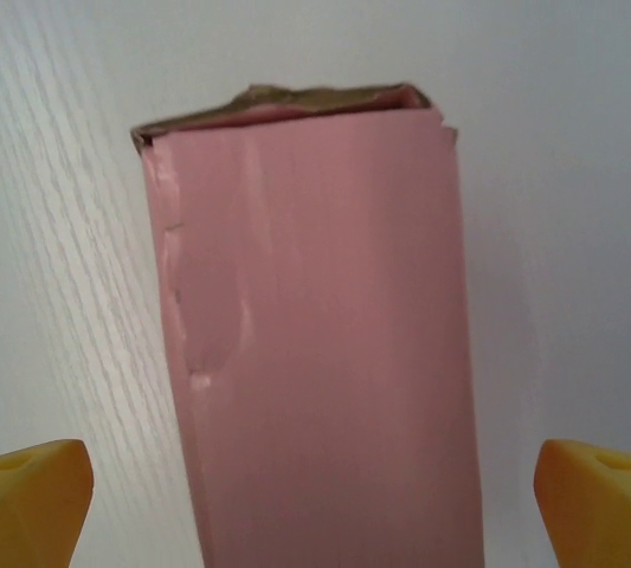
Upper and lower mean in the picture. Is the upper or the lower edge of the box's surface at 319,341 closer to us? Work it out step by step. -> Normal (right, down, forward): x=0.06, y=0.12, z=-0.99
Result: upper
